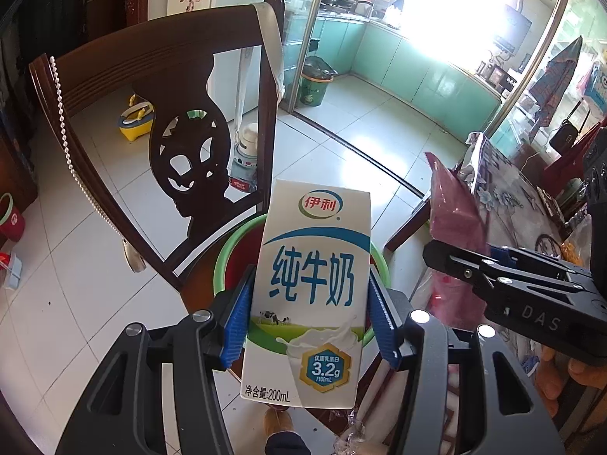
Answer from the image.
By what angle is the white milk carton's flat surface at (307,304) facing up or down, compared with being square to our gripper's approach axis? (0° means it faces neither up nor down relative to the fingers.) 39 deg up
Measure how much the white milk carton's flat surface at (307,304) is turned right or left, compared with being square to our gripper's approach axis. 3 deg right
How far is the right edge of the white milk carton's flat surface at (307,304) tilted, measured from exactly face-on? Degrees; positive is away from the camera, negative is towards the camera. 2
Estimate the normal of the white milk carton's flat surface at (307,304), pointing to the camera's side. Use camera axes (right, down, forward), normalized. [0.02, -0.34, -0.94]
